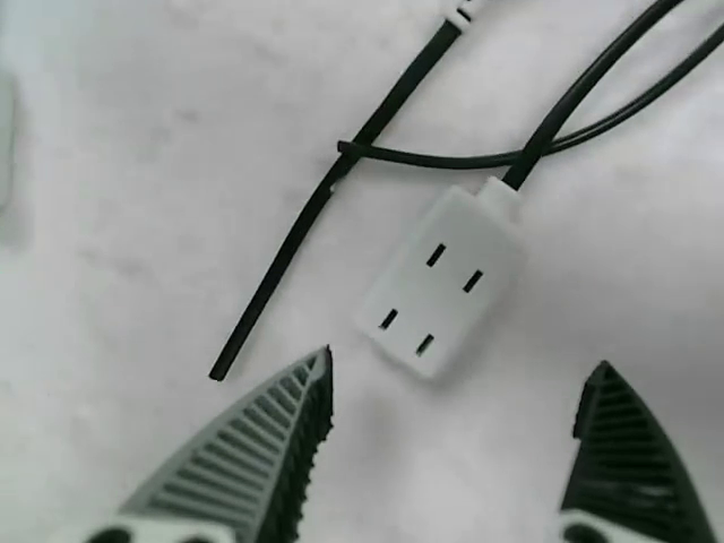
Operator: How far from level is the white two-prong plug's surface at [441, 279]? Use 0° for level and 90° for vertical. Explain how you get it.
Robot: Normal (right, down, forward): [-0.19, 0.15, -0.97]
Up: [-0.17, 0.21, -0.96]
Result: 3°
